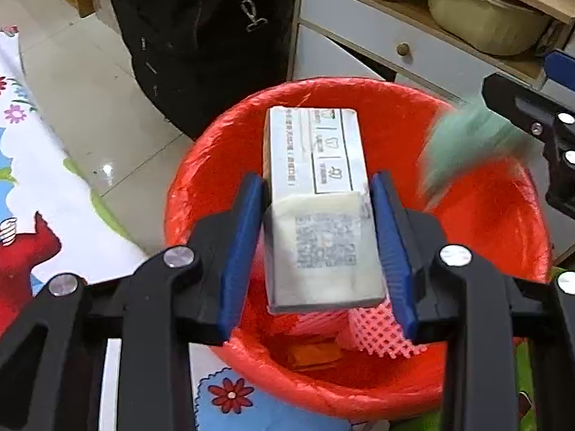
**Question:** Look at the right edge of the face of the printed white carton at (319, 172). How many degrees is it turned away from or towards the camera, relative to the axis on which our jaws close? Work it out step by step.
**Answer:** Normal (right, down, forward): x=0.02, y=-0.41, z=-0.91
Line between the fingertips: x=1.00, y=0.01, z=-0.06
Result: 4° away

